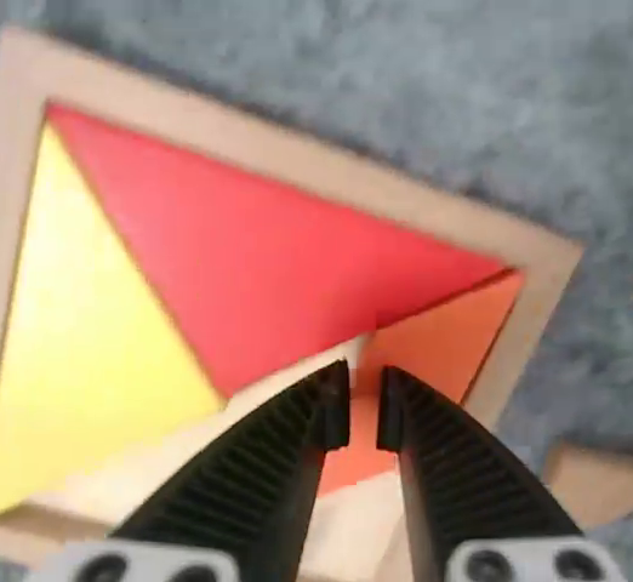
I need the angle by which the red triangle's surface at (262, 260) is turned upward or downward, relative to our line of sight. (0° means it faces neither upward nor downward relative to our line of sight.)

16° down

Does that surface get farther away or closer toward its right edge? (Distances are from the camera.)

Closer

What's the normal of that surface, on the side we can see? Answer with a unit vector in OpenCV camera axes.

(-0.09, 0.33, -0.94)

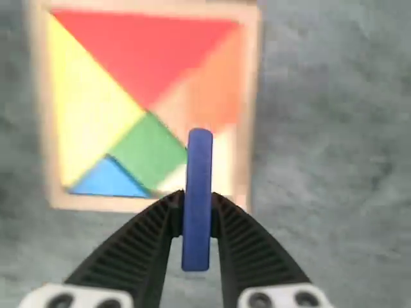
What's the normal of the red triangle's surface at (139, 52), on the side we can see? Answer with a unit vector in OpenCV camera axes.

(-0.03, 0.23, -0.97)

